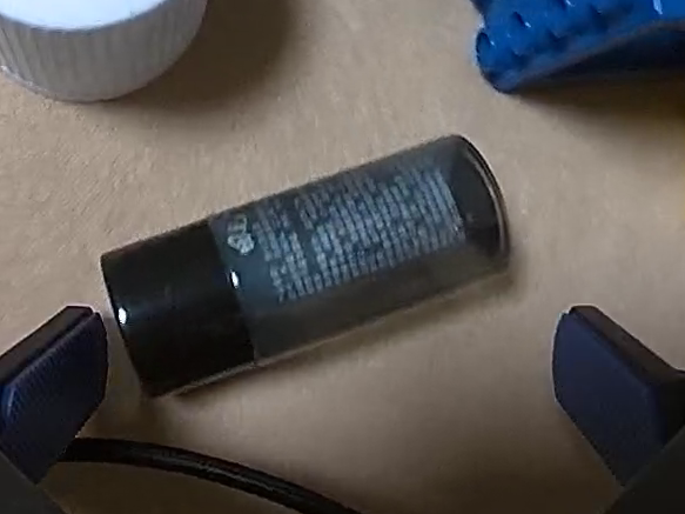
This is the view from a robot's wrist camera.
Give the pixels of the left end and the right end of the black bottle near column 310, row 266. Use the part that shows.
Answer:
column 119, row 338 and column 500, row 189
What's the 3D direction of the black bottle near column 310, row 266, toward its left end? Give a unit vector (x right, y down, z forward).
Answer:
(-0.91, 0.36, -0.21)
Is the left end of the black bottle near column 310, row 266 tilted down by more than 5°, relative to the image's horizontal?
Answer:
Yes.
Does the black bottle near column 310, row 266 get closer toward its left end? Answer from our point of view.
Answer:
Yes.
